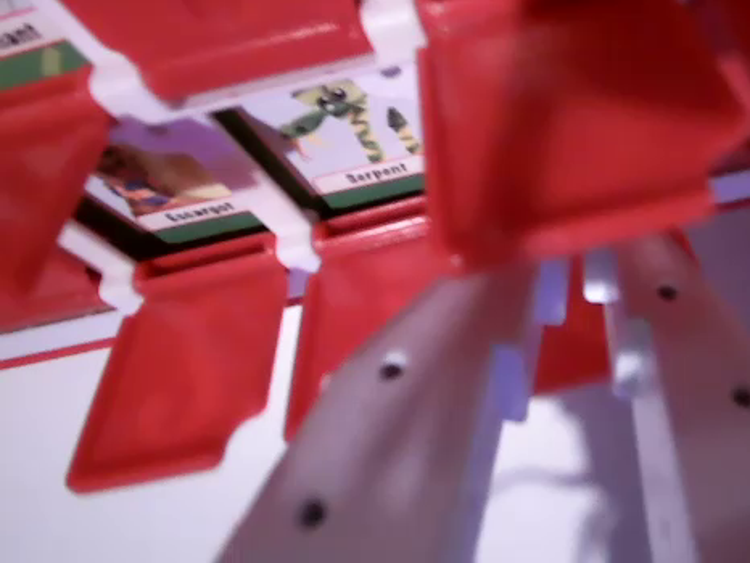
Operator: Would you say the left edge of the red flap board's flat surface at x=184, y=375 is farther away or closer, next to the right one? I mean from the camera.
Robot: farther away
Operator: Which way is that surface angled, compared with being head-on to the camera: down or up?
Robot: up
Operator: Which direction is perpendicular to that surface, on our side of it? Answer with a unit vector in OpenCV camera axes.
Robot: x=-0.32, y=-0.53, z=-0.79
